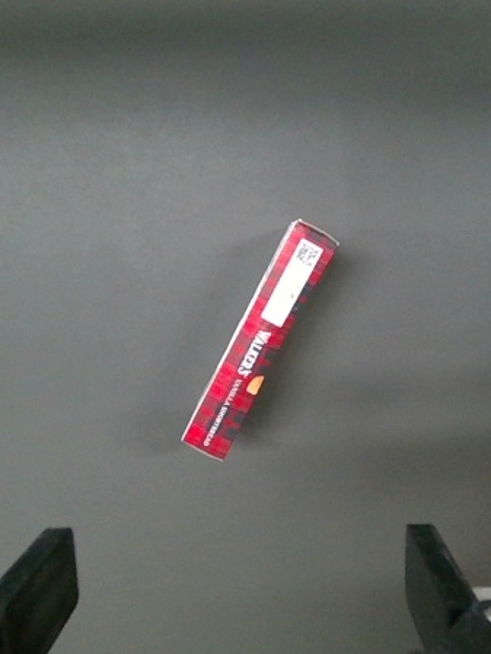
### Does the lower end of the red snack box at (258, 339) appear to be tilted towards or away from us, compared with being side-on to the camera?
Away.

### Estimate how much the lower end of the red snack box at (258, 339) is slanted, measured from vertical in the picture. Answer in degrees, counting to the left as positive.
27

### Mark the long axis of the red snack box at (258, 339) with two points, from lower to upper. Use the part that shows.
(200, 451) and (315, 227)

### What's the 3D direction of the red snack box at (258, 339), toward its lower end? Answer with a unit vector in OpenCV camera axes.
x=-0.44, y=0.88, z=0.20

